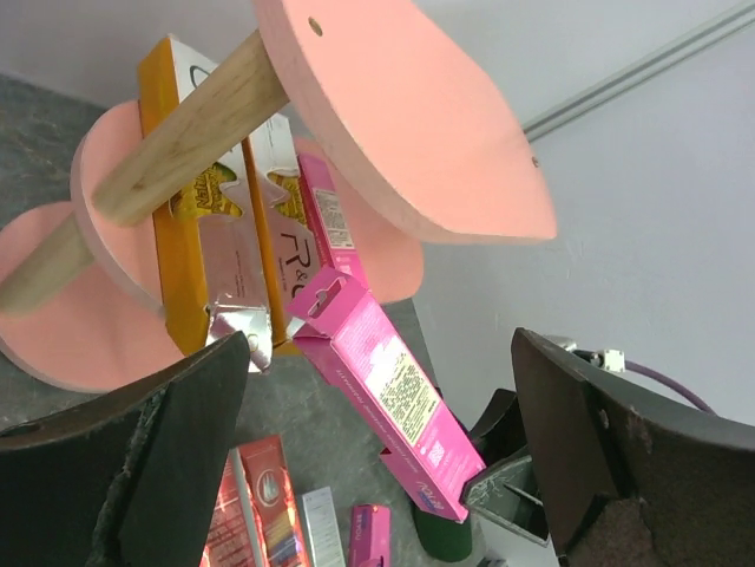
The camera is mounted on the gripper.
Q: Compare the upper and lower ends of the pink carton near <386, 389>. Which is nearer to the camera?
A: upper
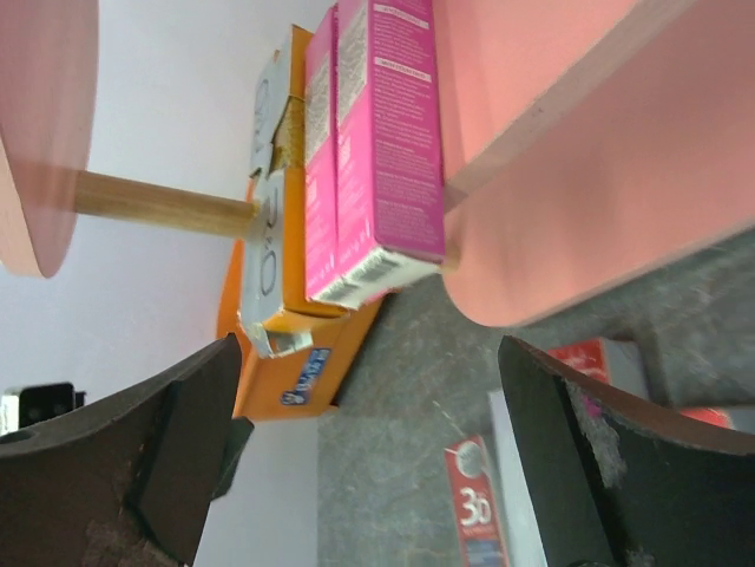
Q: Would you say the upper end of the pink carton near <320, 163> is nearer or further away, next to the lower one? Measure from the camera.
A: further away
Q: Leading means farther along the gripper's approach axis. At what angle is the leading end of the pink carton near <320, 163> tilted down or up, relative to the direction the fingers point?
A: up by 22 deg
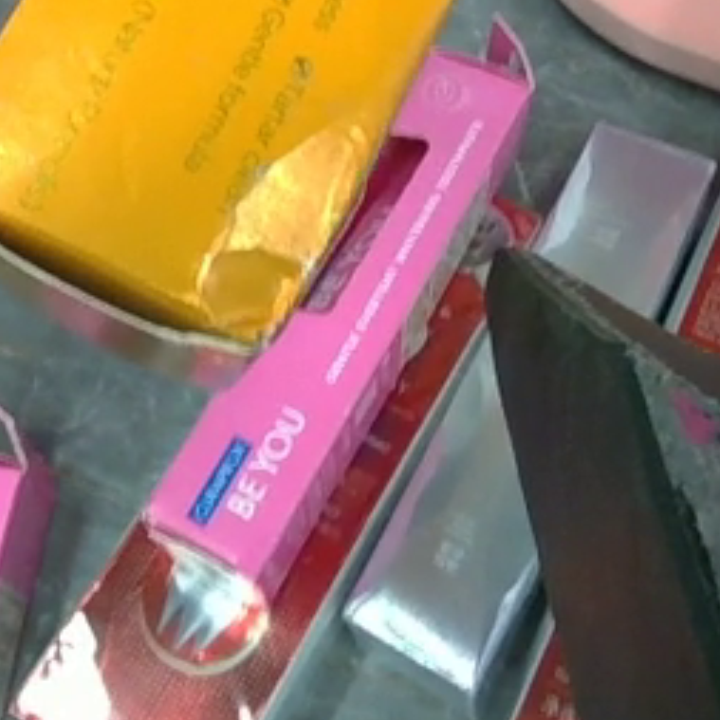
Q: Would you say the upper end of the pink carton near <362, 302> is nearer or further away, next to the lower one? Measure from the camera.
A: further away
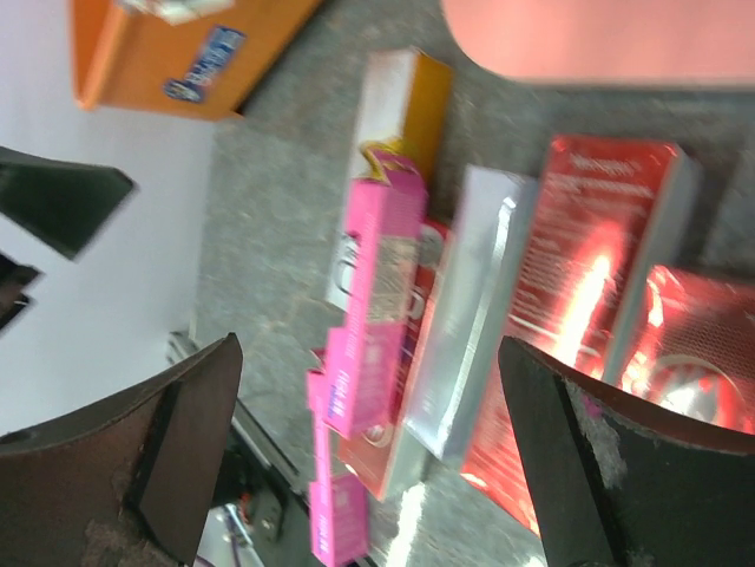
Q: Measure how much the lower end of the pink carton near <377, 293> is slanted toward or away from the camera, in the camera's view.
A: away by 13 deg
